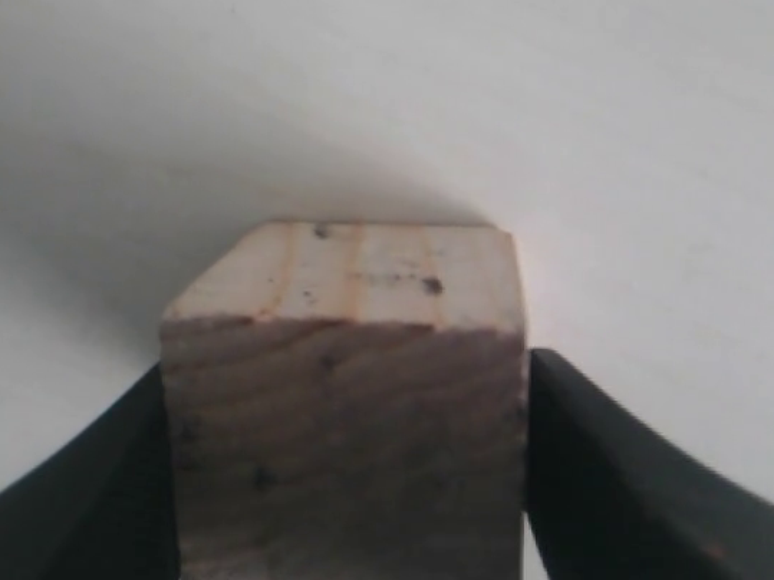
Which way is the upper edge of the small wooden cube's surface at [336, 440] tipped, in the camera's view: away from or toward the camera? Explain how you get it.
Normal (right, down, forward): [-0.05, 0.30, -0.95]
Result: Toward.
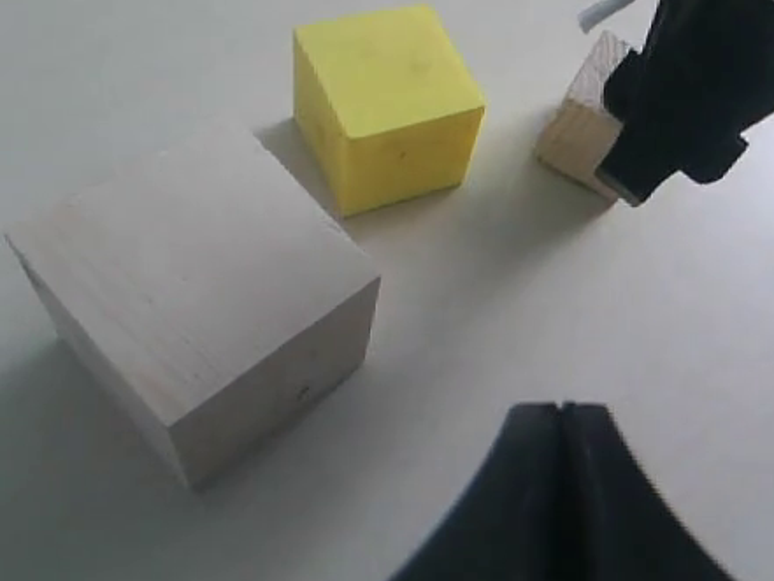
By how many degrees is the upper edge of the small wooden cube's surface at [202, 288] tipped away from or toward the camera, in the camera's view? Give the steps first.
Normal (right, down, forward): [0.08, -0.43, -0.90]
Result: Away by 25°.
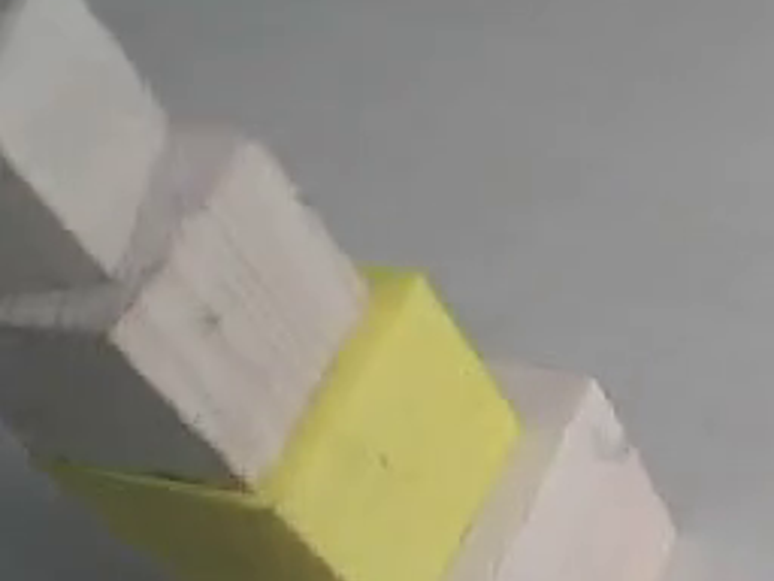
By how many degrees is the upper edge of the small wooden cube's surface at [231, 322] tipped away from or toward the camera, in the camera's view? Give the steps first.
Normal (right, down, forward): [0.79, 0.09, -0.61]
Result: Toward by 9°.
